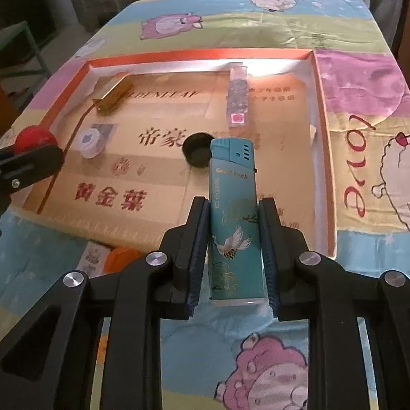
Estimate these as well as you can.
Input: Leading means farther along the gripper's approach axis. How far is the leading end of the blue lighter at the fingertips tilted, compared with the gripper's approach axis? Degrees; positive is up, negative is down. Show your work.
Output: Ends: upper (231, 137); lower (238, 304)
Axis, lower to upper (right, down, forward): [0.02, -0.92, 0.38]
Fingers: [0.10, -0.49, 0.86]
Result: 38
